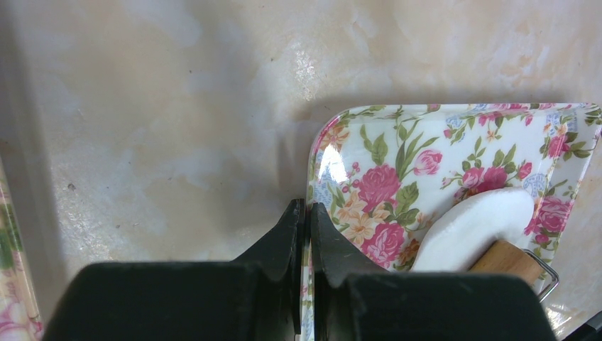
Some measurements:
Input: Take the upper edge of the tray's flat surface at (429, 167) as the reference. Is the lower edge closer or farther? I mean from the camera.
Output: farther
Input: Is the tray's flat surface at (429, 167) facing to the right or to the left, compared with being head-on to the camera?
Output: to the right
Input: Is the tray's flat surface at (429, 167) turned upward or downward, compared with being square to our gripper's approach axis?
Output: upward
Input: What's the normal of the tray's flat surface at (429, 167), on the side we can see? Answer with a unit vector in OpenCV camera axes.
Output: [0.35, 0.32, -0.88]
